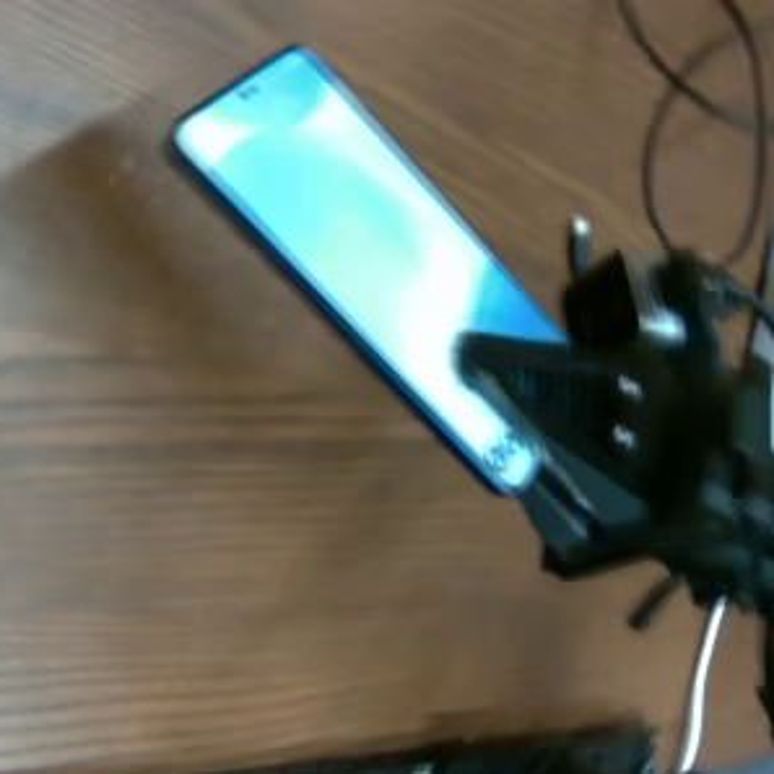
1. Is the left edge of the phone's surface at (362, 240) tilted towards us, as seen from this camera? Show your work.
Normal (right, down, forward): (0.52, -0.33, -0.78)
Result: Yes.
